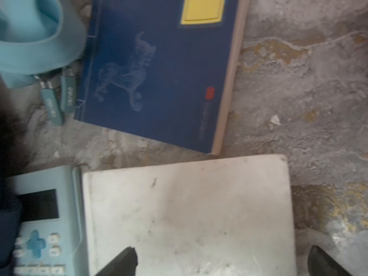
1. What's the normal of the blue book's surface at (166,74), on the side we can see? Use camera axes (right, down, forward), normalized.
(-0.53, -0.08, -0.84)
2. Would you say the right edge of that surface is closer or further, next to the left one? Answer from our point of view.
closer
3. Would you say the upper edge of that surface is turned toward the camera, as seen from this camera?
no
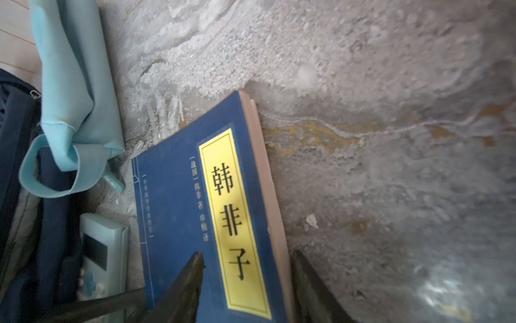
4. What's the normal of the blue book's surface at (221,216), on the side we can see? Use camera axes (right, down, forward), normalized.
(-0.51, -0.01, -0.86)
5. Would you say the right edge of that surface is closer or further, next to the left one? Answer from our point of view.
closer
